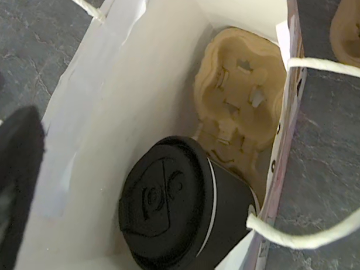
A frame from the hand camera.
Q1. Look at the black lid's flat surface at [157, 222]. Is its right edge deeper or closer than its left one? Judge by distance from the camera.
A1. closer

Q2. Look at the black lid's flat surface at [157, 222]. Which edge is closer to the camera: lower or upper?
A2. the lower edge

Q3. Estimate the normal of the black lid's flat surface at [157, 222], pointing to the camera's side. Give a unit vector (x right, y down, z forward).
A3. x=-0.54, y=-0.28, z=-0.79

